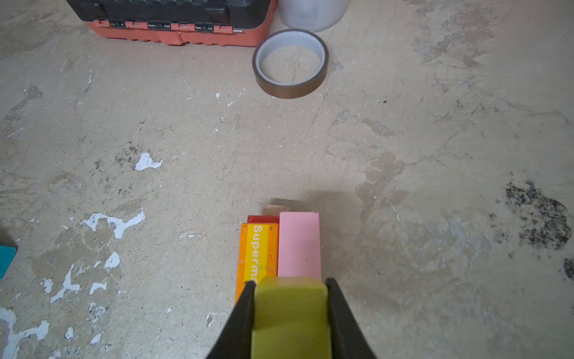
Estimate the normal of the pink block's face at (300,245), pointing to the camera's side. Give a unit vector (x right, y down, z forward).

[-0.07, -0.35, -0.93]

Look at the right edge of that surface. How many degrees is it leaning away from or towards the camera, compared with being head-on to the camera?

1° towards.

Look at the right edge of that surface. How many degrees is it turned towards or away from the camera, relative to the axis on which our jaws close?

5° towards.

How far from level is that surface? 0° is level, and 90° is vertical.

0°.

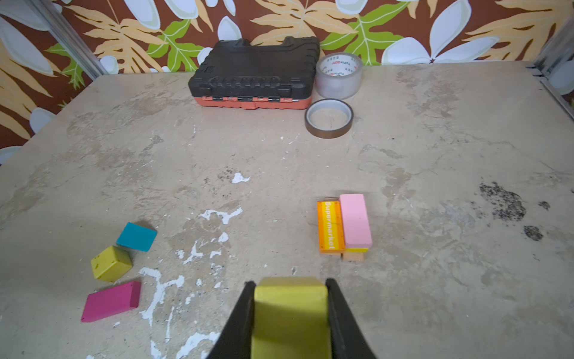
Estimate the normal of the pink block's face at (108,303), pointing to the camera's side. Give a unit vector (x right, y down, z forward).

[-0.12, -0.54, -0.83]

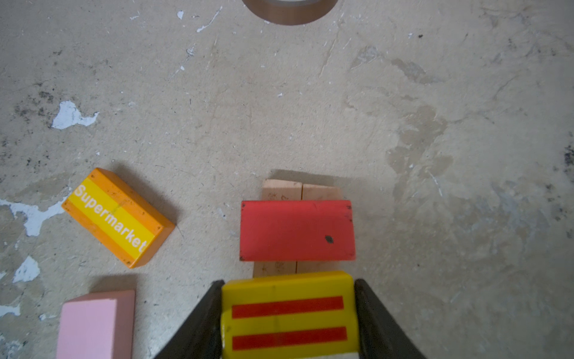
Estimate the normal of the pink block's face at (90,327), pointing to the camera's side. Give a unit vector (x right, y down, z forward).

[0.01, -0.19, -0.98]

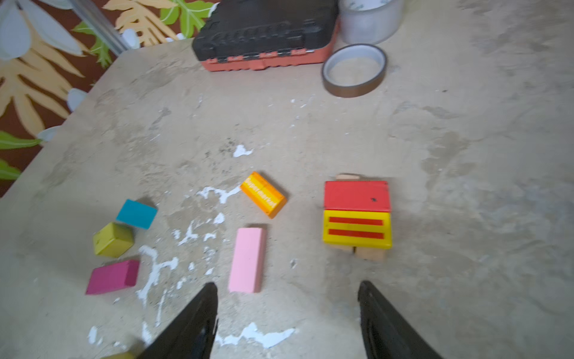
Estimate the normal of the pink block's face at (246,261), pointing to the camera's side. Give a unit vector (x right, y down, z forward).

[-0.29, -0.45, -0.84]

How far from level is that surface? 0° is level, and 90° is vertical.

1°.

